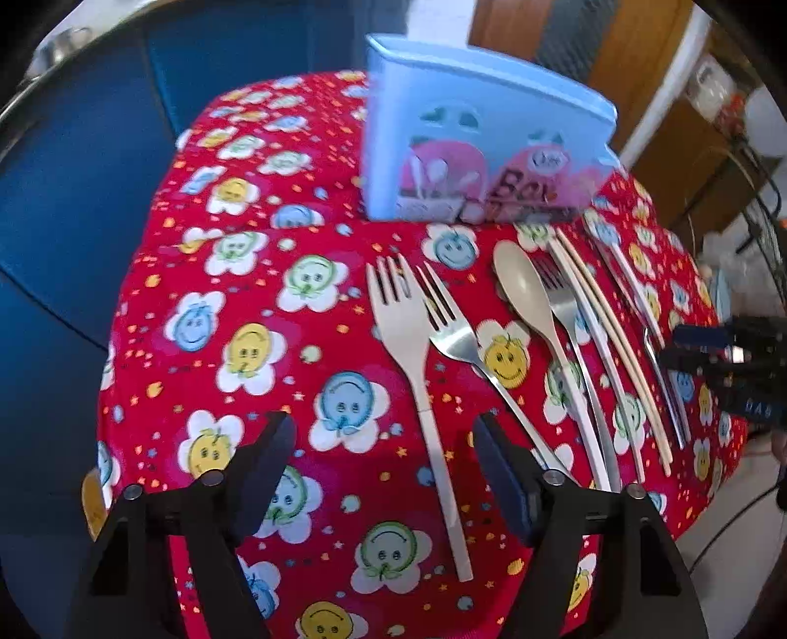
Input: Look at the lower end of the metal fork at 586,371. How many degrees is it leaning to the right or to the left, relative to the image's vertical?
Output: to the right by 17°
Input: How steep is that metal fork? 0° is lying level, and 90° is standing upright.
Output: 2°
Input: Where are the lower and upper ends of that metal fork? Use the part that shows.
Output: 614,493 and 539,255
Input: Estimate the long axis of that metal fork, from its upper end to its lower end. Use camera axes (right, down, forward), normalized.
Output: x=0.22, y=0.90, z=-0.39
